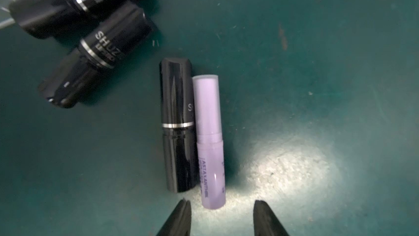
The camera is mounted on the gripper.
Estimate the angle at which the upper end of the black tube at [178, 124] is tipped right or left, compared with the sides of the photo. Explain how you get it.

Ends: upper [174, 58]; lower [182, 191]
Result: left by 3°

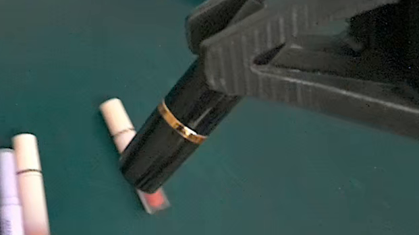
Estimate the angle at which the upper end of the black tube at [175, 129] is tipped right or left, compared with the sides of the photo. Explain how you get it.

Ends: upper [220, 73]; lower [131, 184]
Result: right by 39°

